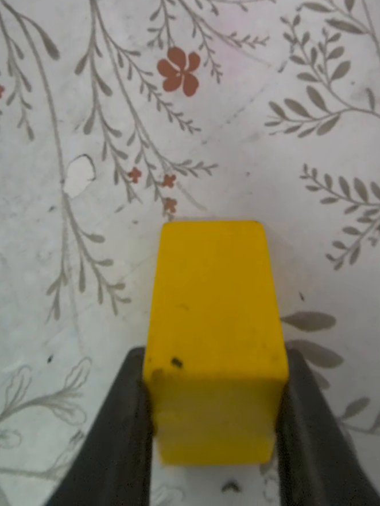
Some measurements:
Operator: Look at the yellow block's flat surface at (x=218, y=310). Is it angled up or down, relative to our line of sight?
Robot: Up.
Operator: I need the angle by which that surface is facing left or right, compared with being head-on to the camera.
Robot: 0 degrees.
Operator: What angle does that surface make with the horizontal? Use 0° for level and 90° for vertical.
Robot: 44 degrees.
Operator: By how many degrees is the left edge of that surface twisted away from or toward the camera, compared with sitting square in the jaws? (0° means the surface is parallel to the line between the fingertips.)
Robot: 1 degree away from the camera.
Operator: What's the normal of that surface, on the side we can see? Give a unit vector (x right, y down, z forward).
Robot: [-0.05, -0.65, -0.76]
